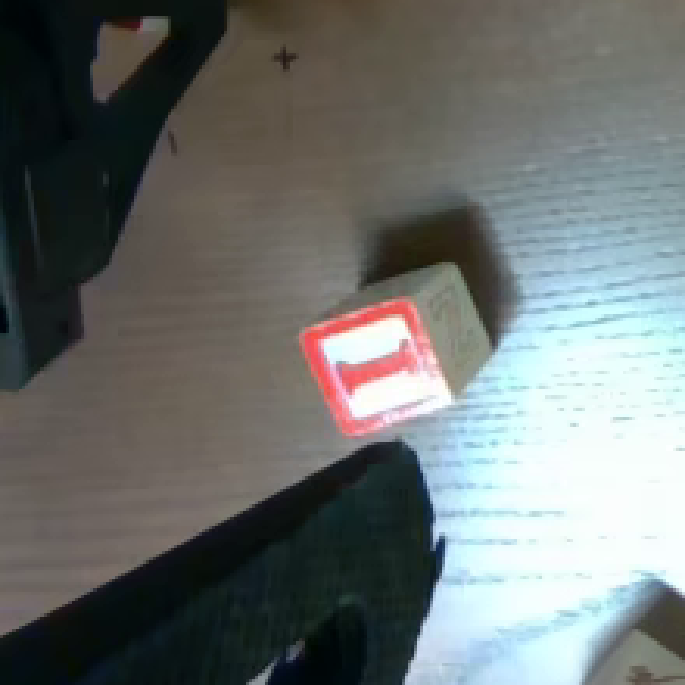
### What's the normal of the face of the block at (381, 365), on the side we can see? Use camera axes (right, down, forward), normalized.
x=-0.37, y=0.36, z=-0.85

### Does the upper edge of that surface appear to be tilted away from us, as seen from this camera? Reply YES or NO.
NO

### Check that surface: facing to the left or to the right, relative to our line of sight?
to the left

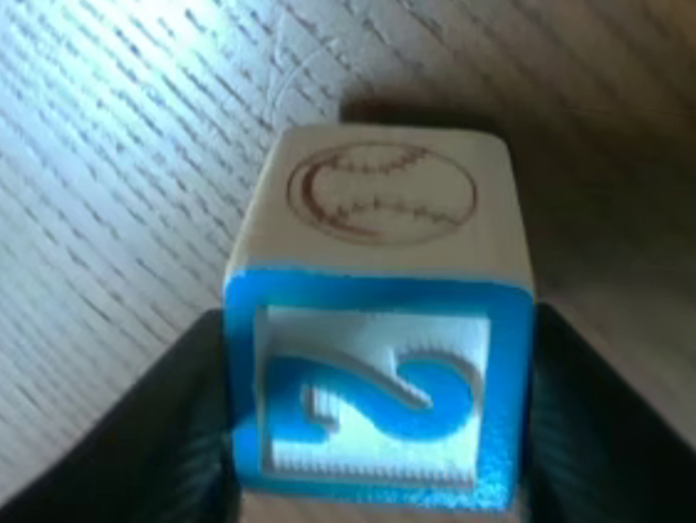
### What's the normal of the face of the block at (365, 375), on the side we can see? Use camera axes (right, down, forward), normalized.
x=-0.13, y=0.49, z=-0.86

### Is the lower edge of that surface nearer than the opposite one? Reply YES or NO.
NO

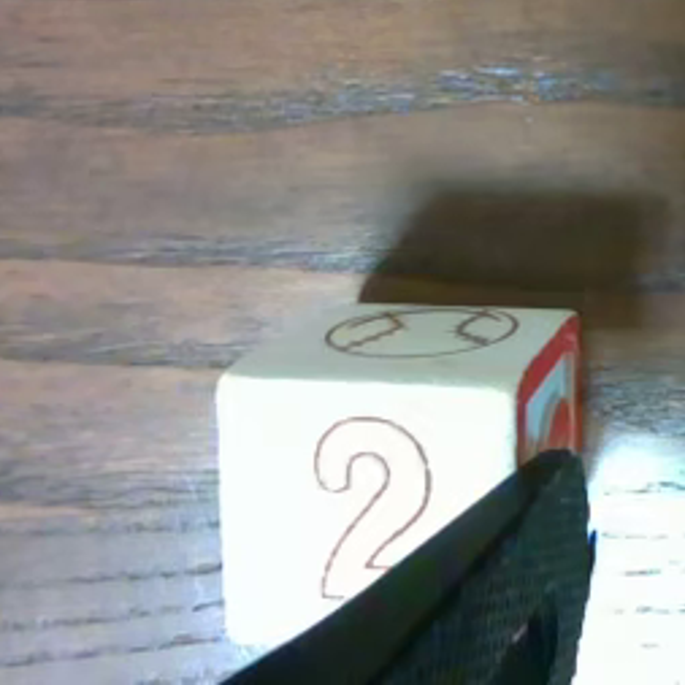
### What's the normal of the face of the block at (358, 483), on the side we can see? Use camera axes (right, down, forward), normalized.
x=-0.44, y=0.26, z=-0.86

